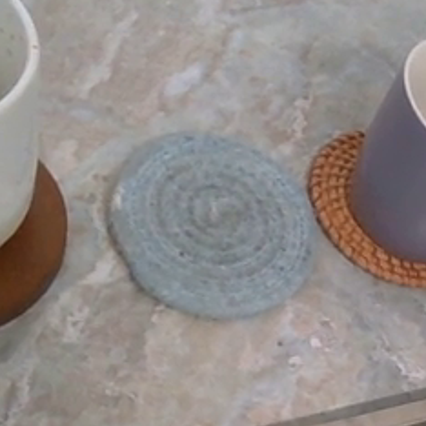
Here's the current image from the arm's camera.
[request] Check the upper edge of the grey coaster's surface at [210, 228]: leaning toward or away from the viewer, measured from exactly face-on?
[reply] Away.
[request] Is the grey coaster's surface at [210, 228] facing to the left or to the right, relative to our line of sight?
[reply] Right.
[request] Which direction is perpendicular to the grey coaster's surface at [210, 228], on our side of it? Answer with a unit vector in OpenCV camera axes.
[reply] x=0.21, y=-0.57, z=-0.79
